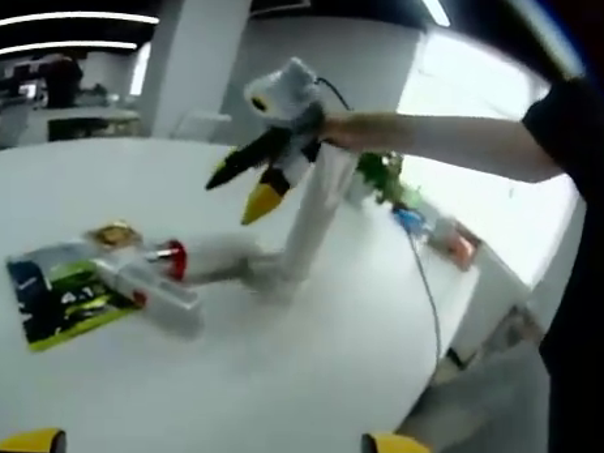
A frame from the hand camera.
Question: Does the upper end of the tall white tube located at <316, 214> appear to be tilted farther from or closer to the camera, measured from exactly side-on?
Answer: Closer to the camera

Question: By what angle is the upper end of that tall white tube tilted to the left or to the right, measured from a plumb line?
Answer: 0°

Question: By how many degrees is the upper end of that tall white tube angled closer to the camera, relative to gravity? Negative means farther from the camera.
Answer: -3

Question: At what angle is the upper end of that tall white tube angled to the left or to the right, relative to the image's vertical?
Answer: To the right by 24°

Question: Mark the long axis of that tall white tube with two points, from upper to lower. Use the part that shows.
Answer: <344, 148> and <286, 279>

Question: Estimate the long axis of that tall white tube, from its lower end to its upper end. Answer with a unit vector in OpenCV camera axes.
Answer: x=0.40, y=-0.87, z=-0.28

